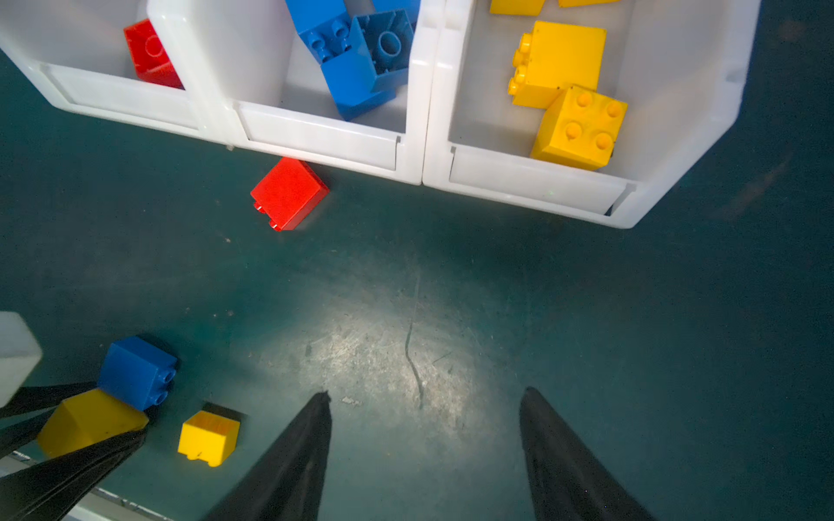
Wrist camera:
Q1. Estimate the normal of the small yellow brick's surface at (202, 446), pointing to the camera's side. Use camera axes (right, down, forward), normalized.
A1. [-0.03, -0.02, -1.00]

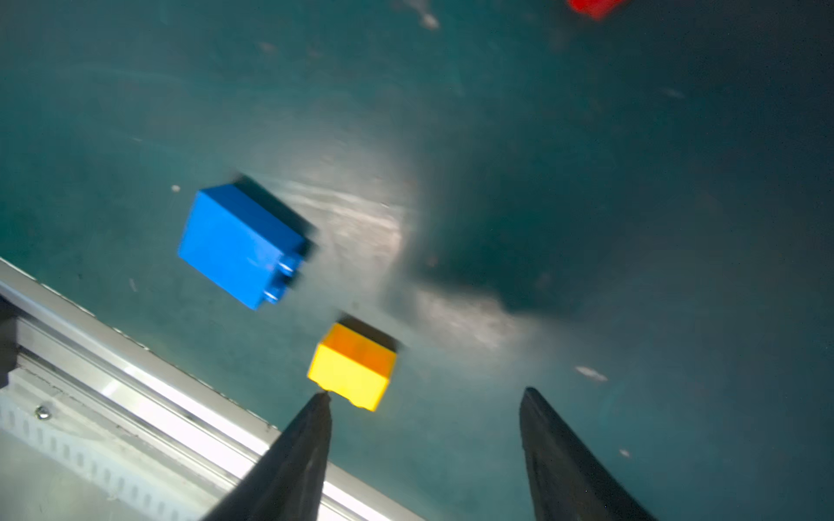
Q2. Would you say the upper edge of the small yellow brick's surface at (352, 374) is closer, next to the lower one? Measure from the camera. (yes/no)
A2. Yes.

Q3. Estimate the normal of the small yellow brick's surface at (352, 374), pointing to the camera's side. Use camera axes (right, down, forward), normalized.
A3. [-0.14, 0.32, -0.94]

